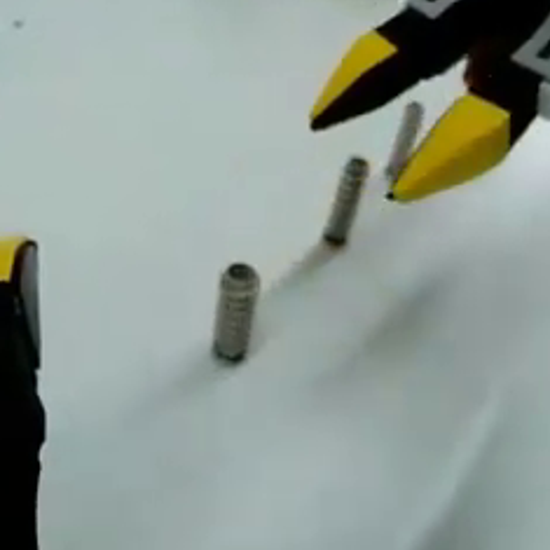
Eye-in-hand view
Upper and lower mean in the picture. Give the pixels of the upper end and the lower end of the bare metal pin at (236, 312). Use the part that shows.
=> (244, 264) and (228, 361)
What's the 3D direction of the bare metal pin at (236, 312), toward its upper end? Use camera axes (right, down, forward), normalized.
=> [0.15, -0.69, -0.71]
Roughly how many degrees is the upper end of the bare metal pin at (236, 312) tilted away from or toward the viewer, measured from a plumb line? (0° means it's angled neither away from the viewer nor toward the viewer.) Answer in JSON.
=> {"direction": "away", "degrees": 2}
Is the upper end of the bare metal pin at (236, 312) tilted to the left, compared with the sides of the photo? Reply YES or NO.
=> NO
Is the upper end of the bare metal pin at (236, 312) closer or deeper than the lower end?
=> closer
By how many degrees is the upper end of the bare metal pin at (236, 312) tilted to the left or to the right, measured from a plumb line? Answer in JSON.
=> {"direction": "right", "degrees": 2}
